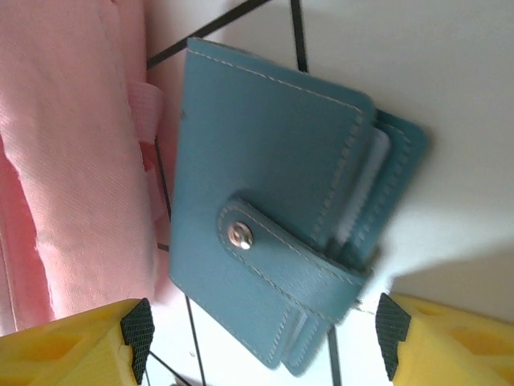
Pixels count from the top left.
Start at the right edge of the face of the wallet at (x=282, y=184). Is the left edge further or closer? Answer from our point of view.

Further

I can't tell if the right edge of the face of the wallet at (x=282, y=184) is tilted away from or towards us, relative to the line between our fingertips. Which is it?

Towards

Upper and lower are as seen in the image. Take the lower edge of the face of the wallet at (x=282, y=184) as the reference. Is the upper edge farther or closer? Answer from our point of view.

Closer

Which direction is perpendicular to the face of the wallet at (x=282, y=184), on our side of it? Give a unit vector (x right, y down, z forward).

[-0.65, 0.25, -0.72]

